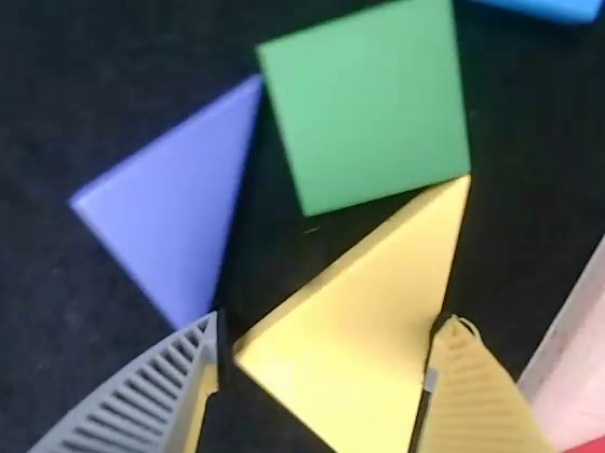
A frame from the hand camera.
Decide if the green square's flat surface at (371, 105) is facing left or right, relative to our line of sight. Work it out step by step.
Normal (right, down, forward): [0.09, 0.36, -0.93]
Result: right
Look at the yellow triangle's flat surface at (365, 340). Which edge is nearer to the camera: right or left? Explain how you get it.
Normal (right, down, forward): [0.13, 0.35, -0.93]
Result: the left edge
